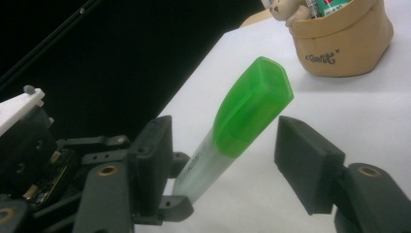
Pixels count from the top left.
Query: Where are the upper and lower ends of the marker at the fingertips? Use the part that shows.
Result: (x=283, y=67) and (x=178, y=199)
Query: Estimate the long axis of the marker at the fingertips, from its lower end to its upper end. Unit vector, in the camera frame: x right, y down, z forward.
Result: [0.37, -0.63, -0.69]
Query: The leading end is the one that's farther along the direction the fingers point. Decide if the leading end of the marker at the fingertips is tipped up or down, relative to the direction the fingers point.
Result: Down
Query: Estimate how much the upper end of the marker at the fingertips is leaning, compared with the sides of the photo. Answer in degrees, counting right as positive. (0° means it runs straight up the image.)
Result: 38
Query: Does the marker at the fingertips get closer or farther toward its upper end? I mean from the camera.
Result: Closer
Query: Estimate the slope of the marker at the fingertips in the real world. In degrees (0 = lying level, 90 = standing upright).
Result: 29°
